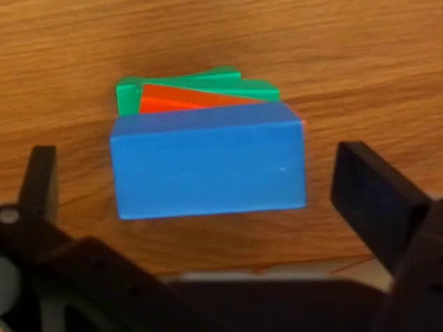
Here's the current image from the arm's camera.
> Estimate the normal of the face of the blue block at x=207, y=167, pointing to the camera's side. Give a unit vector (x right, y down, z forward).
(0.16, 0.35, -0.92)
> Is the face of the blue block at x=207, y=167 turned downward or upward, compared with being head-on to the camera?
downward
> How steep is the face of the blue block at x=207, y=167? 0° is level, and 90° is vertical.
5 degrees
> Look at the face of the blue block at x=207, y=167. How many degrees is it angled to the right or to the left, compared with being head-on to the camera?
8 degrees to the right
